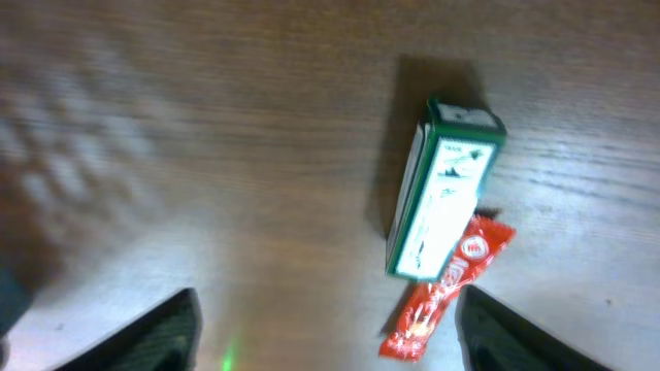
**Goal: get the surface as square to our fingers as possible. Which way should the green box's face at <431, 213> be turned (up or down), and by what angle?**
Turn it up by 11°.

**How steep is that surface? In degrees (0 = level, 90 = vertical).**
3°.

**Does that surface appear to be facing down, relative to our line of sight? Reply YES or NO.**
YES

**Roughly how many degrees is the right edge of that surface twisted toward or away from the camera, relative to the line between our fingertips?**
Toward the camera by 4°.

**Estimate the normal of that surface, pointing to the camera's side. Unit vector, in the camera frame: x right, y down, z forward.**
[-0.08, 0.59, -0.80]

